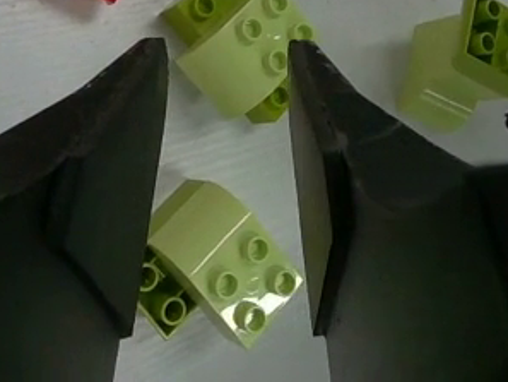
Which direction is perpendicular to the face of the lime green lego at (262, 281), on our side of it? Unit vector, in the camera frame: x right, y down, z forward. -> [0.43, -0.03, -0.90]
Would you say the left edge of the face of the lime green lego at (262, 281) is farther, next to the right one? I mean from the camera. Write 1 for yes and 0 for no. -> 0
